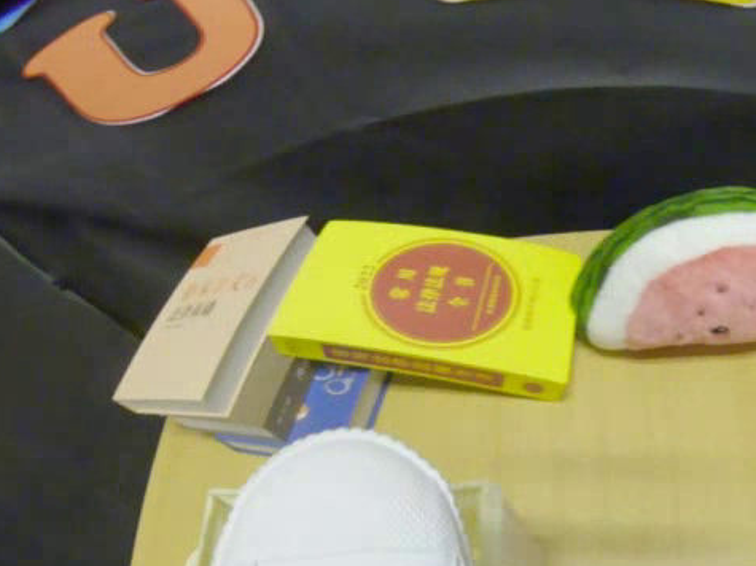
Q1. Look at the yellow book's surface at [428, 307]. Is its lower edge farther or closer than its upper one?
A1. closer

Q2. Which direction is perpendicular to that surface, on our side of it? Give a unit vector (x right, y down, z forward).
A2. x=-0.10, y=-0.65, z=-0.75

